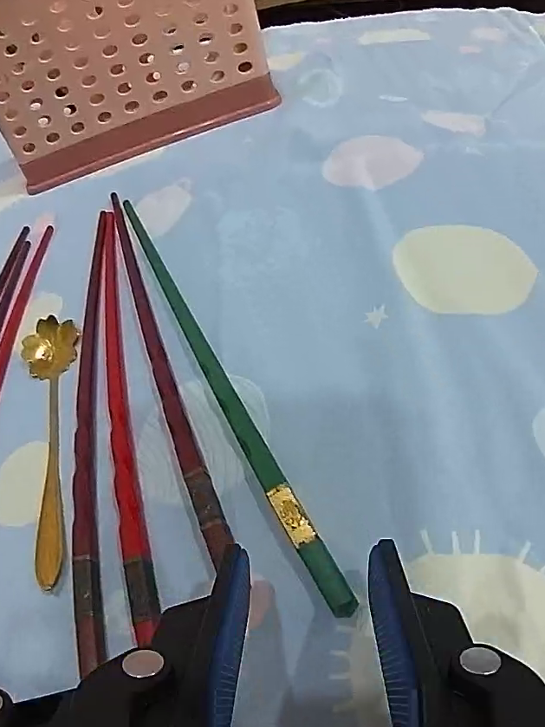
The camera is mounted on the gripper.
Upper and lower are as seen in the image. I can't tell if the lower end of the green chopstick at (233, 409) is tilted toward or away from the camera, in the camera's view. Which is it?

toward the camera

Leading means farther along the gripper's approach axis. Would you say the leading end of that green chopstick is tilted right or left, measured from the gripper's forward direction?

left

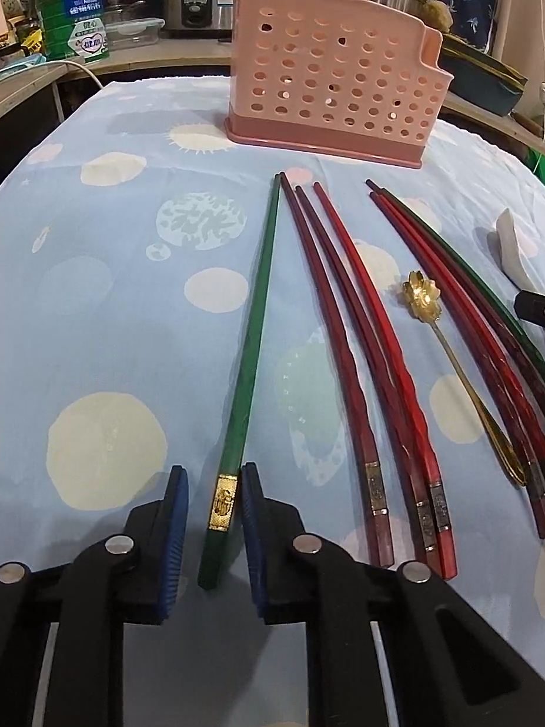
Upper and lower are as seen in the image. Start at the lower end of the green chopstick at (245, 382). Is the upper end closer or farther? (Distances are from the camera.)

farther

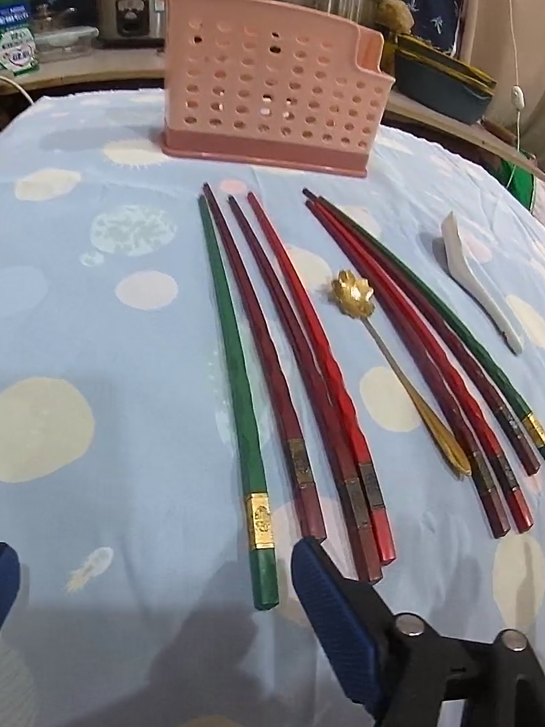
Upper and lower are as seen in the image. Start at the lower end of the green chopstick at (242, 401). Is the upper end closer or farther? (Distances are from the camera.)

farther

